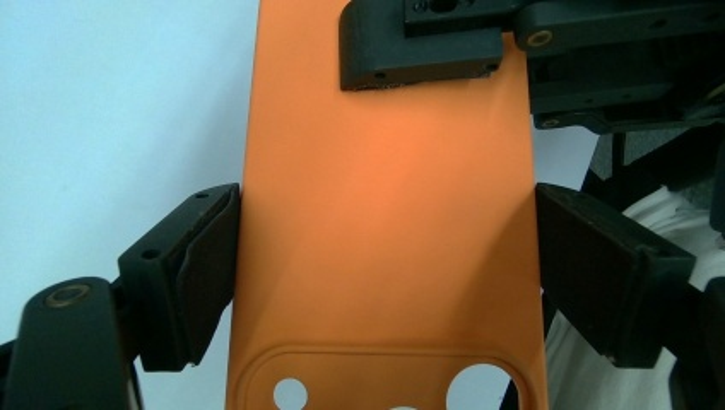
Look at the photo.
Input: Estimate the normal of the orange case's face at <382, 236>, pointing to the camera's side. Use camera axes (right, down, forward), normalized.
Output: [0.00, -0.19, -0.98]
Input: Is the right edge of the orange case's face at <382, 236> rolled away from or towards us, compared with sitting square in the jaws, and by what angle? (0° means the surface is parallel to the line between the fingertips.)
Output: 0°.
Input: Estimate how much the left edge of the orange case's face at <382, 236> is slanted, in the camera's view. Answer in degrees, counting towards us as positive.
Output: 3
